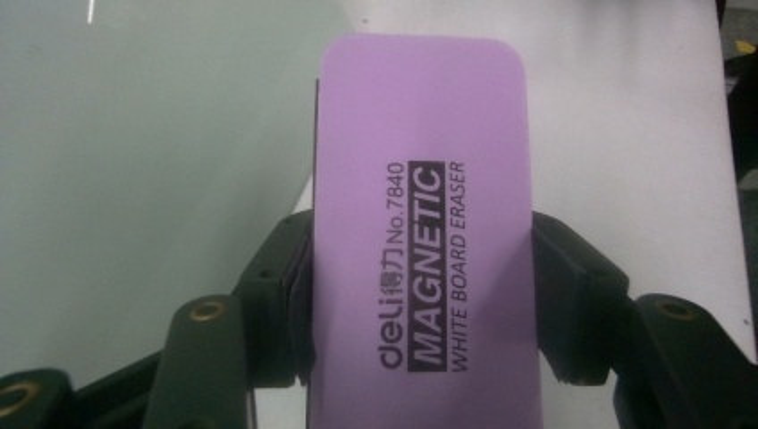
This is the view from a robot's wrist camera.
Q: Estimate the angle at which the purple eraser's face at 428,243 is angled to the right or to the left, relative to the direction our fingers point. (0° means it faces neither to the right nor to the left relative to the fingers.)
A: Right by 3°
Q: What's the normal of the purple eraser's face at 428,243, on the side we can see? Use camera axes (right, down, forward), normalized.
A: x=0.05, y=-0.14, z=-0.99
